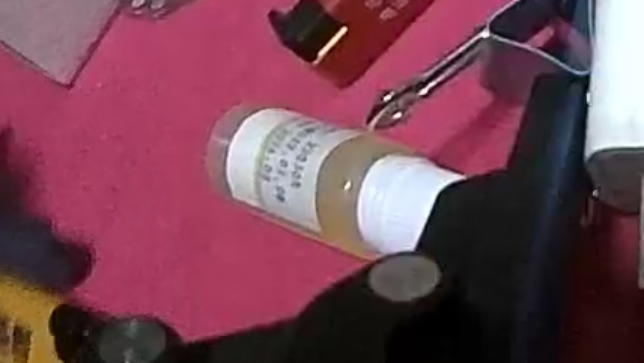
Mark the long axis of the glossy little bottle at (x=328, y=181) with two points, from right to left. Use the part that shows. (x=449, y=220) and (x=209, y=137)
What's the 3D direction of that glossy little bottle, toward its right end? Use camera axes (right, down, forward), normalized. x=0.71, y=0.23, z=-0.67
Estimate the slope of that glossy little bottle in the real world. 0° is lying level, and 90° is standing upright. 5°.
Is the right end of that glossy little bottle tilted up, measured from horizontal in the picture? No.
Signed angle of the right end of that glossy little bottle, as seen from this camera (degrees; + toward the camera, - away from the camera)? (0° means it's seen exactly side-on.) 43
